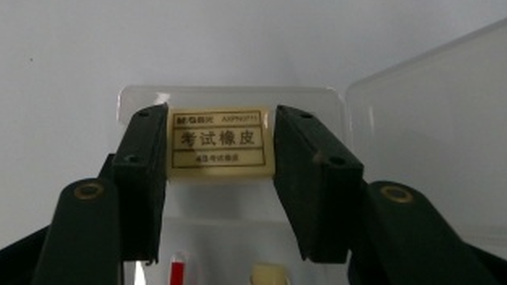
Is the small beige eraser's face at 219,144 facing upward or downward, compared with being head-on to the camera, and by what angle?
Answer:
Up by 14°
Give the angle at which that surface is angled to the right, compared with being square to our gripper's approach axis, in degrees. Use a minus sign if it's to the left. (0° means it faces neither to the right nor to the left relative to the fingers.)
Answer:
-7
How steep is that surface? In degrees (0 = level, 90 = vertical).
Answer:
2°
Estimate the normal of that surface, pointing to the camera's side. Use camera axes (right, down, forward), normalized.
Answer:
x=0.09, y=-0.25, z=-0.96
